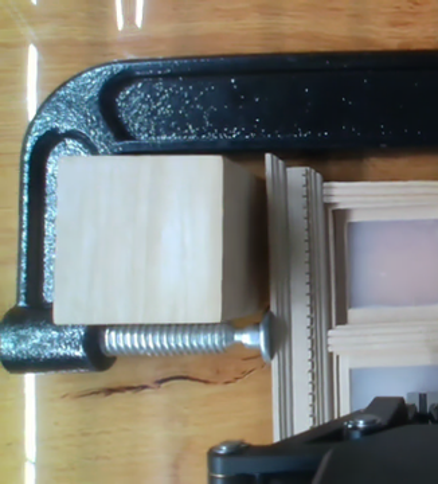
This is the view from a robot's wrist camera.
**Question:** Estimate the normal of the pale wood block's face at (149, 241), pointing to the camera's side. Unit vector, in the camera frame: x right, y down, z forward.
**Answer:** x=-0.31, y=-0.04, z=-0.95

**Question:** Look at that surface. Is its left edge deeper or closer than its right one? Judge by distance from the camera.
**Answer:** Deeper

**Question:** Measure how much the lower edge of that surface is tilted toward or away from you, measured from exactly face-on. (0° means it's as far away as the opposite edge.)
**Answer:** 2° toward

